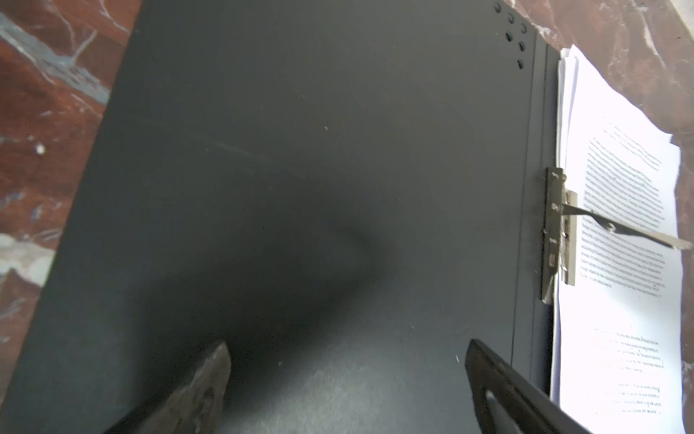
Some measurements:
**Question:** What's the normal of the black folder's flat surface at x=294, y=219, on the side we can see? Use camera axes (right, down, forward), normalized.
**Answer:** (0.39, -0.08, -0.92)

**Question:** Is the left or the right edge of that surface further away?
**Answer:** right

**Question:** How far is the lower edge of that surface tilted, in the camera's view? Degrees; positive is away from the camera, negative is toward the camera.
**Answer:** -4

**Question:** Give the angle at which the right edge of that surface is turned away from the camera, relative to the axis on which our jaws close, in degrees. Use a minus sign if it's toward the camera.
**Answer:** 22

